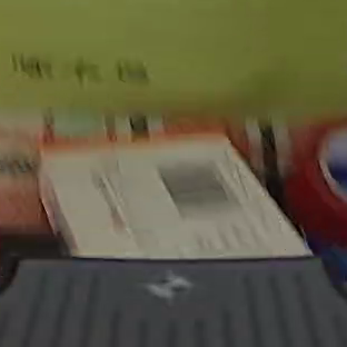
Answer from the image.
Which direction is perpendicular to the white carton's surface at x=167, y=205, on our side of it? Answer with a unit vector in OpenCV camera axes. x=0.14, y=-0.79, z=-0.60
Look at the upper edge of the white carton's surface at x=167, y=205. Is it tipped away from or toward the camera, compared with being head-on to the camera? away
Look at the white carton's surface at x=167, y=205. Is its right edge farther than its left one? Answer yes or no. yes
